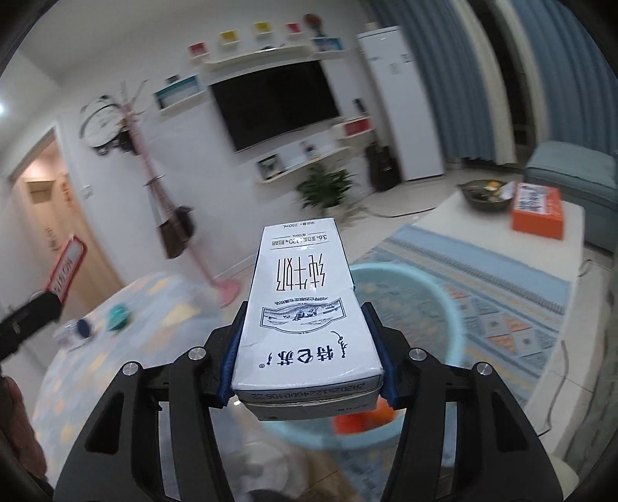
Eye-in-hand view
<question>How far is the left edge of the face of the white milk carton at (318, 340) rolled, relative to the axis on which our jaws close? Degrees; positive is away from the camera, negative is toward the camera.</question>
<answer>3</answer>
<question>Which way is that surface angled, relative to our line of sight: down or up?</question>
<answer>Up</answer>
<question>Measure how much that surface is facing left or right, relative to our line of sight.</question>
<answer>2° left</answer>
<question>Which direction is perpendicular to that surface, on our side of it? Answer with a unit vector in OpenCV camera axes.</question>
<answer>x=-0.05, y=-0.86, z=-0.50</answer>
